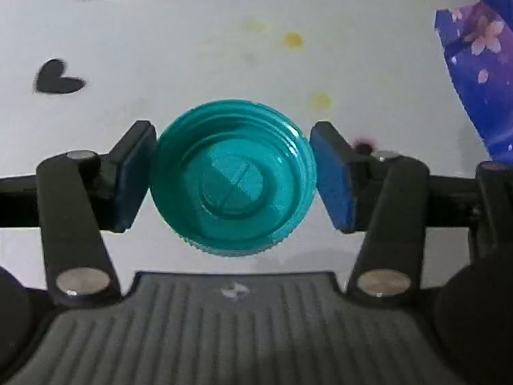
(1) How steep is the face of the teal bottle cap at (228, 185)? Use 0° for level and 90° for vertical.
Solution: 13 deg
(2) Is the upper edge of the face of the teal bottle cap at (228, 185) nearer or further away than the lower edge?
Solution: further away
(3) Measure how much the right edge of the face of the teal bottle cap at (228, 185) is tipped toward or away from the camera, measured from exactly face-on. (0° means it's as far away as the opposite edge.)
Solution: 0 deg
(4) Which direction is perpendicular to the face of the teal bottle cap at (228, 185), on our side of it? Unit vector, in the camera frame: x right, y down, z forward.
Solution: x=0.06, y=-0.22, z=-0.97
